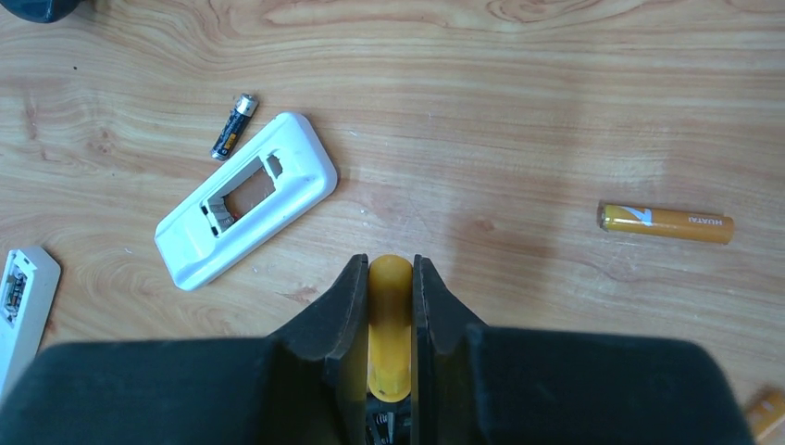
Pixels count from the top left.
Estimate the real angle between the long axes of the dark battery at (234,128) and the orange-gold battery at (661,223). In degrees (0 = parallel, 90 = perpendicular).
56°
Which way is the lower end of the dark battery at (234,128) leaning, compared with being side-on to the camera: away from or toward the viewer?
Away from the viewer
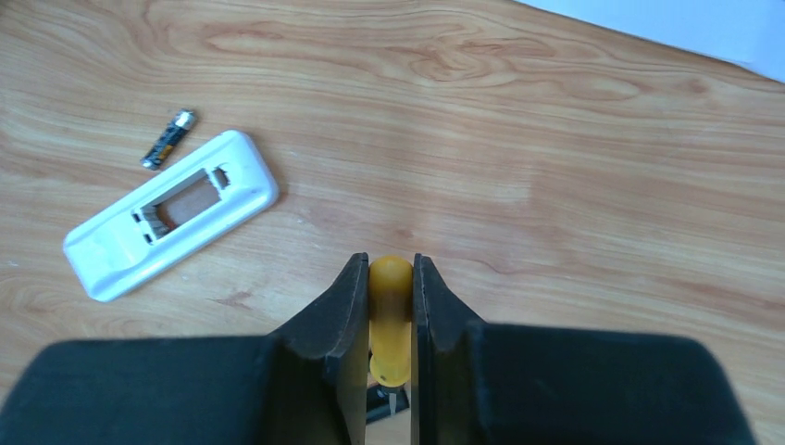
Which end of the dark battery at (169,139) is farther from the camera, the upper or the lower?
The lower end
